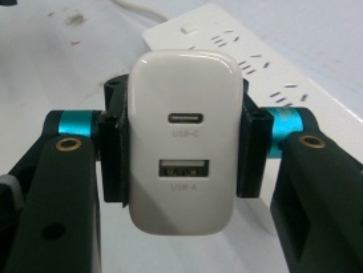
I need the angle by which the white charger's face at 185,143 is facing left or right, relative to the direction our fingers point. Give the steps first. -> Normal (right, down, forward): (0.08, 0.20, -0.98)
Fingers: (-0.11, -0.38, 0.92)
Result: left by 2°
